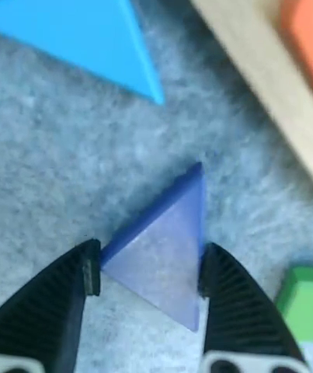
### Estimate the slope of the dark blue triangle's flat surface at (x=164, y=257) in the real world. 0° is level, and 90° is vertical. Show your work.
Normal (right, down, forward): x=0.00, y=0.49, z=-0.87
Up: x=-0.02, y=0.58, z=-0.81
Result: 6 deg

